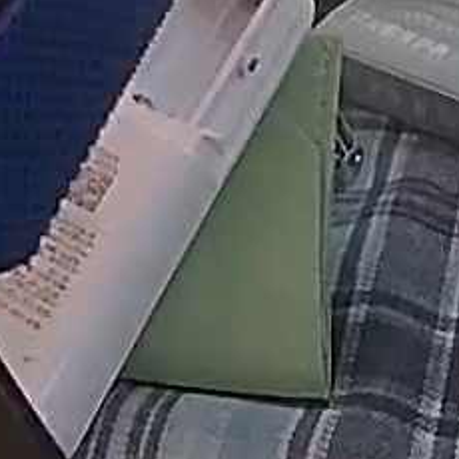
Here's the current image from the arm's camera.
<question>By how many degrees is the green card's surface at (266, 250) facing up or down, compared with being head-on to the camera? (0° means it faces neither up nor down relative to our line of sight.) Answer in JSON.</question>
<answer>{"direction": "up", "degrees": 27}</answer>
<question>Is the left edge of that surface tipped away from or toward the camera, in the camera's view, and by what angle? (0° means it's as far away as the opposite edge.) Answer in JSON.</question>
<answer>{"direction": "away", "degrees": 5}</answer>
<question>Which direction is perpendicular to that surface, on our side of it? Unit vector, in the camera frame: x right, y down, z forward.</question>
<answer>[-0.09, -0.47, -0.88]</answer>
